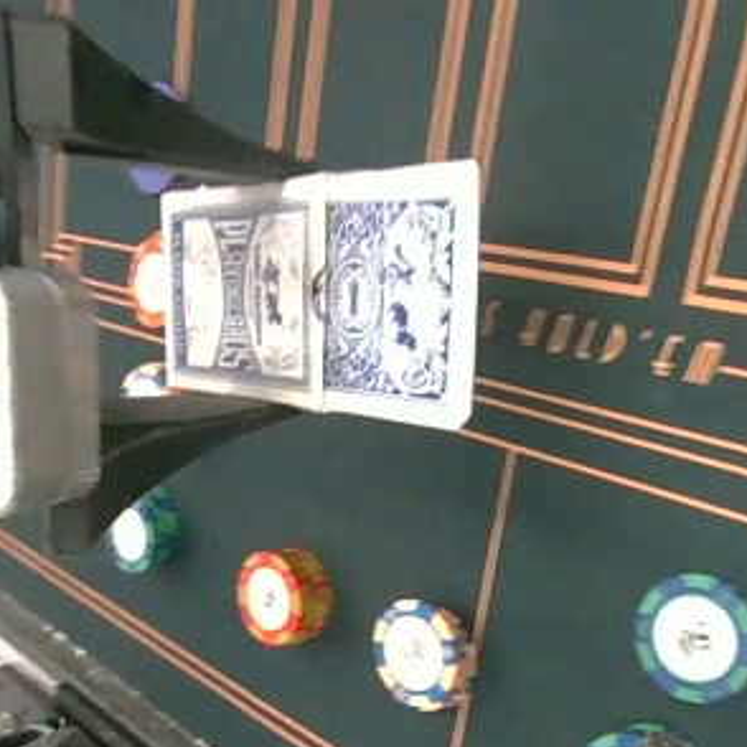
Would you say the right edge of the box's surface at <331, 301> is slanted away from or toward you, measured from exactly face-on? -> Toward
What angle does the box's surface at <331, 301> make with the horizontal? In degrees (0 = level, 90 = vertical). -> 3 degrees
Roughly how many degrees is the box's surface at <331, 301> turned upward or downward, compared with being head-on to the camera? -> 0 degrees
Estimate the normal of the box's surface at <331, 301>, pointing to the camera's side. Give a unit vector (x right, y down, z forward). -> (-0.71, 0.04, -0.70)
